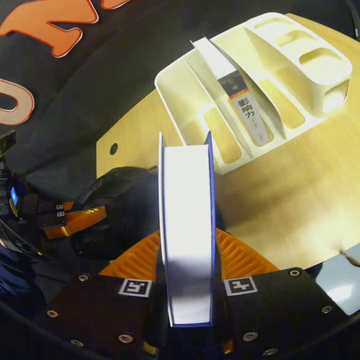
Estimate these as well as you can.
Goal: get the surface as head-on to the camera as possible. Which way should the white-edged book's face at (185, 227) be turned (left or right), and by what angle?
turn it right by 3 degrees
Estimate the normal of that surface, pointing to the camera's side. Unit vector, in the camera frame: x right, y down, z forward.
[-0.08, -0.11, -0.99]
